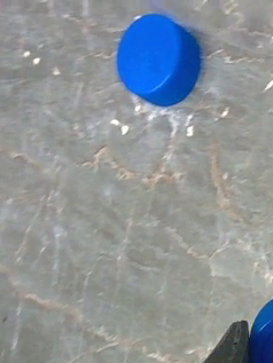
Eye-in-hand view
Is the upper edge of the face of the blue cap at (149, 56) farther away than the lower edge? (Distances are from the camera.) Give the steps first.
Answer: Normal (right, down, forward): [-0.65, -0.10, -0.76]
Result: yes
